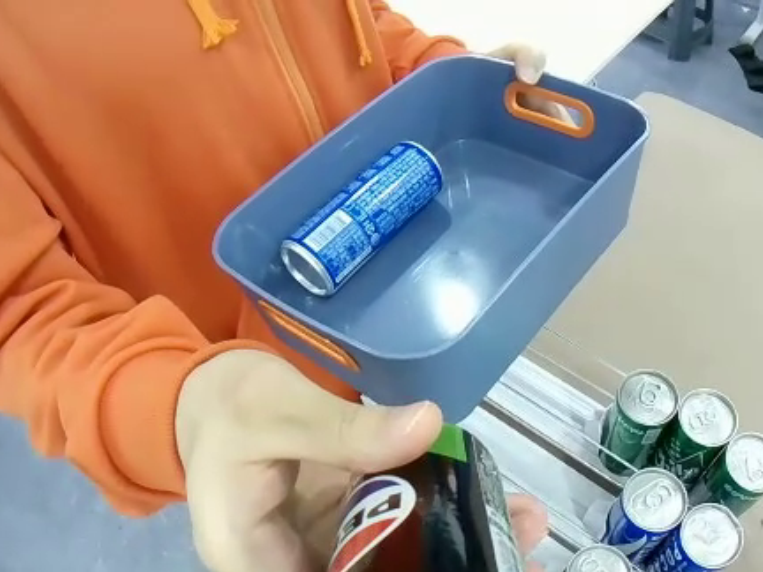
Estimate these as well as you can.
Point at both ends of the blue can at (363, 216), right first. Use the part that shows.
(432, 154) and (297, 279)

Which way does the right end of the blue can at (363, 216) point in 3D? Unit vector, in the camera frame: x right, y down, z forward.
[0.64, -0.66, 0.41]

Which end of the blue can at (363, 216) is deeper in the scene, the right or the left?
right

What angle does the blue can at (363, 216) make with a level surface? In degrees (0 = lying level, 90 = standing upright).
2°

